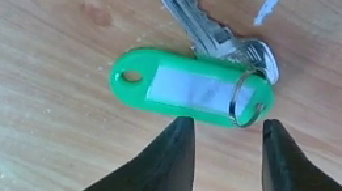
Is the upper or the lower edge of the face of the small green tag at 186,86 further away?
lower
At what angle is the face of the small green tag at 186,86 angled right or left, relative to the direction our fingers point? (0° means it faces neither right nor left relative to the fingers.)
right by 6 deg
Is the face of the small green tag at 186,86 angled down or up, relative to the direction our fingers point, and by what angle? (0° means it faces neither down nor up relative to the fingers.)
up by 9 deg
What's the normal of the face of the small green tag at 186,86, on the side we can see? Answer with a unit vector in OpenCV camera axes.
x=-0.01, y=0.69, z=-0.72
